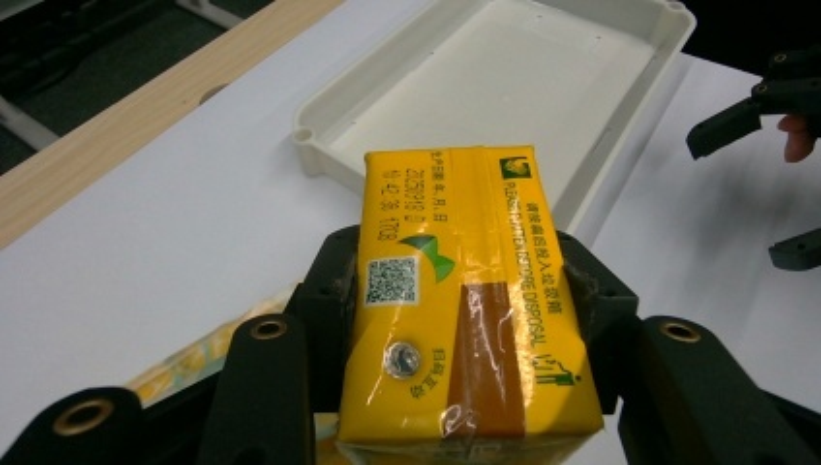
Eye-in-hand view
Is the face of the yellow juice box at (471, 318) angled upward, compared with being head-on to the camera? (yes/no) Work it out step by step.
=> Normal (right, down, forward): x=0.03, y=-0.57, z=-0.82
Result: Yes
